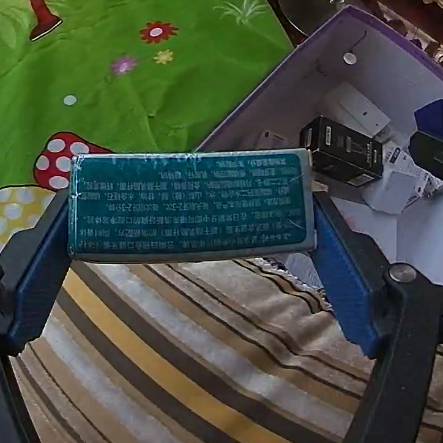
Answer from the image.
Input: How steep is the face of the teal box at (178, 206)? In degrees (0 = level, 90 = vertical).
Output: 16 degrees
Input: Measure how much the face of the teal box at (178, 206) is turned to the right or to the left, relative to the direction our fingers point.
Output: 5 degrees right
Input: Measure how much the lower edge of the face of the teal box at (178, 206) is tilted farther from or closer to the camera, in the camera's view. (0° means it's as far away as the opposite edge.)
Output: 4 degrees closer
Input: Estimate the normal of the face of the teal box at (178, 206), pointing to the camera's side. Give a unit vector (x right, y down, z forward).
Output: x=0.17, y=-0.04, z=-0.98
